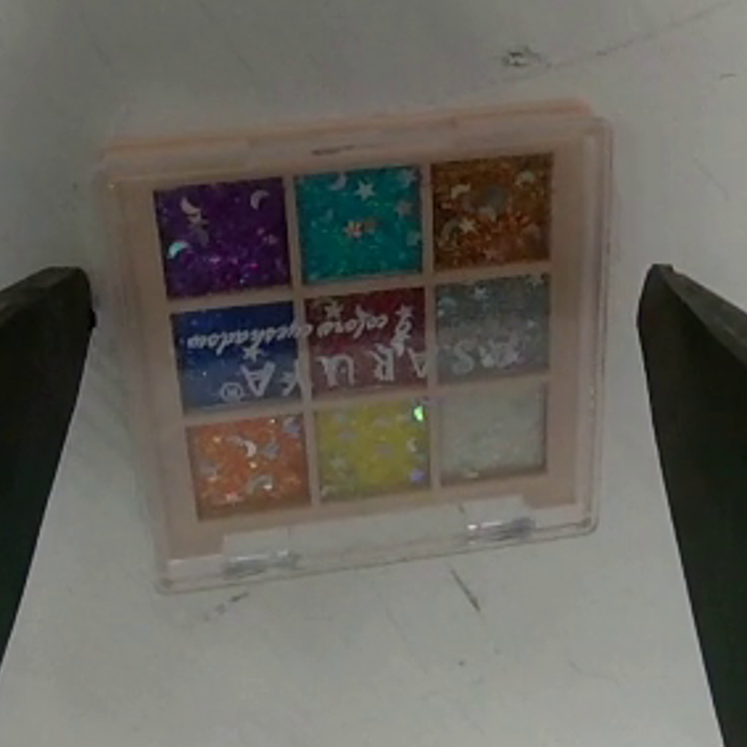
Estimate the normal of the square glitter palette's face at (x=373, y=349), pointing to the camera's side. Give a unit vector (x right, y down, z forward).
x=0.16, y=0.54, z=-0.83

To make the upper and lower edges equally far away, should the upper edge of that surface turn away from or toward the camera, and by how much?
Turn it 32 deg away from the camera.

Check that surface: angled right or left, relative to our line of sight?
Right.

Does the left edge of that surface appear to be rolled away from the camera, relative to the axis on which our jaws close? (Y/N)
N

